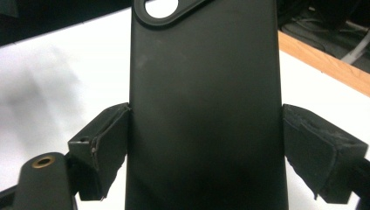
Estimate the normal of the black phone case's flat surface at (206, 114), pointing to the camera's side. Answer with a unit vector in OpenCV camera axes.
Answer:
(-0.09, -0.08, -0.99)
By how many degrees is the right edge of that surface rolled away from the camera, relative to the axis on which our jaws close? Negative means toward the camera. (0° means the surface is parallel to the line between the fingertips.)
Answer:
-6
